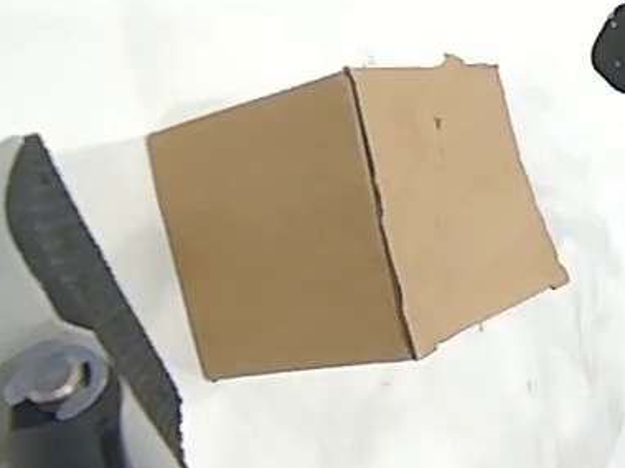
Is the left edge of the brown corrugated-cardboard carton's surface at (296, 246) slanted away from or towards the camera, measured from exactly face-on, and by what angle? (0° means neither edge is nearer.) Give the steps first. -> Normal (right, down, forward): (-0.60, 0.15, -0.78)
Result: 39° away
